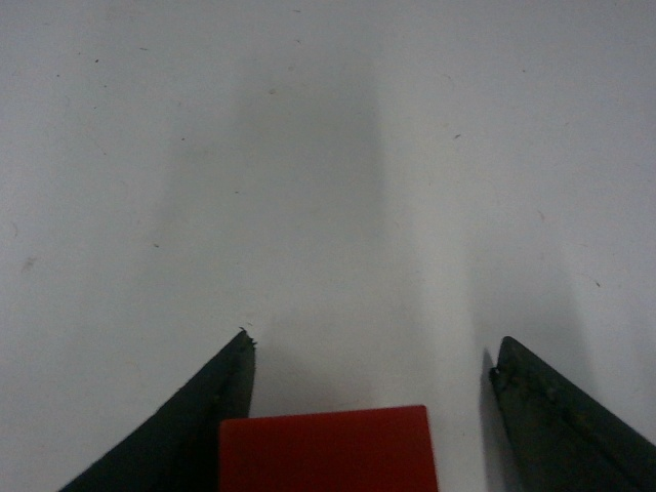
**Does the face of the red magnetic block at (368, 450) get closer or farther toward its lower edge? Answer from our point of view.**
Closer

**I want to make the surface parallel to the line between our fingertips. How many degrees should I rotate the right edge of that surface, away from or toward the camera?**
0 degrees

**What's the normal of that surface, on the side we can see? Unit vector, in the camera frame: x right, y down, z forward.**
[-0.02, -0.64, -0.77]

